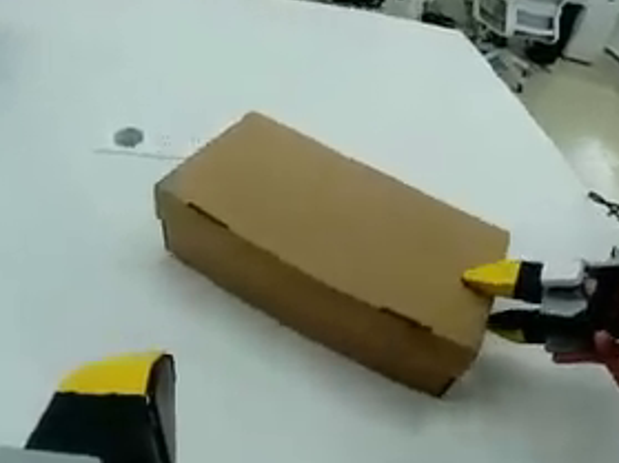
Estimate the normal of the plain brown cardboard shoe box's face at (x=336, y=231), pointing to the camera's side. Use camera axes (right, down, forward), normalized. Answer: x=0.16, y=-0.68, z=-0.72
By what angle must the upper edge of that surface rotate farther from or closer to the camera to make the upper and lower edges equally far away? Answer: Turn it 44° closer to the camera.
